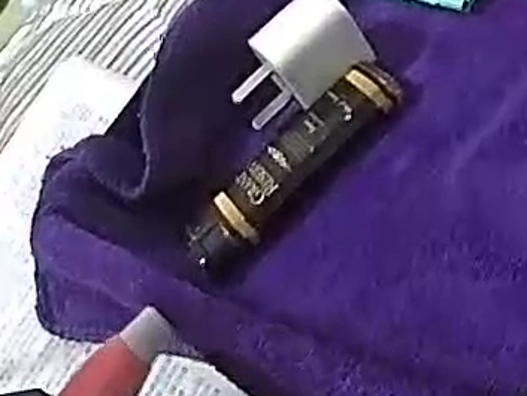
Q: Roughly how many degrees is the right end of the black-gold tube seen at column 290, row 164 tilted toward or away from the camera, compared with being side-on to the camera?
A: 4° away
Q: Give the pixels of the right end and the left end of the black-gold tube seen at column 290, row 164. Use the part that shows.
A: column 388, row 70 and column 196, row 262
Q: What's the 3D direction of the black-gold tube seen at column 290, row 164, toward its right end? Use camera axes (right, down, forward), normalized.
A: x=0.72, y=-0.69, z=0.02
